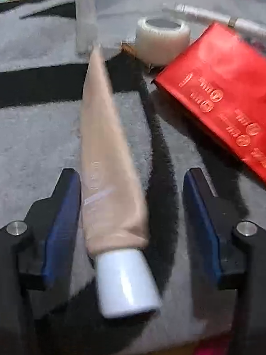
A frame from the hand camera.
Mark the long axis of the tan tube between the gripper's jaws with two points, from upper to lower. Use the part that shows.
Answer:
x=92, y=48 and x=130, y=315
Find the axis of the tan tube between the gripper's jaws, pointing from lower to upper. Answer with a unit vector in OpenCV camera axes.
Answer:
x=-0.17, y=-0.86, z=0.48
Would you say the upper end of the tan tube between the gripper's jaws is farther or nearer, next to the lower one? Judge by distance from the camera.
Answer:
farther
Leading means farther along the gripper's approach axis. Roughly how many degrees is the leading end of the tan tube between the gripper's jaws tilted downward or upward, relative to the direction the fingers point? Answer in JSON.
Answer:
{"direction": "up", "degrees": 31}
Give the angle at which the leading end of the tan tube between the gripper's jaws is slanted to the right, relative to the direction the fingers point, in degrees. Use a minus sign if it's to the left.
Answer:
-11
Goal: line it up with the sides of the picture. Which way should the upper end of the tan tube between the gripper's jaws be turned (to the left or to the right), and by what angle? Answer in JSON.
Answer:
{"turn": "right", "degrees": 8}
